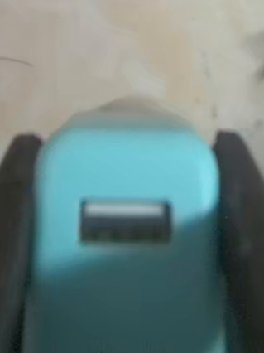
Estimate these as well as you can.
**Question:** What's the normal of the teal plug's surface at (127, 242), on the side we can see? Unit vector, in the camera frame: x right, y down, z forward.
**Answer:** x=0.04, y=0.21, z=-0.98

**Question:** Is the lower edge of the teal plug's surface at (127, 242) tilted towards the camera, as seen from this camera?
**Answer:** No.

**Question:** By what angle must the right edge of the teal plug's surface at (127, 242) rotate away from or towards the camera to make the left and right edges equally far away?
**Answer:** Turn it towards the camera by 2 deg.

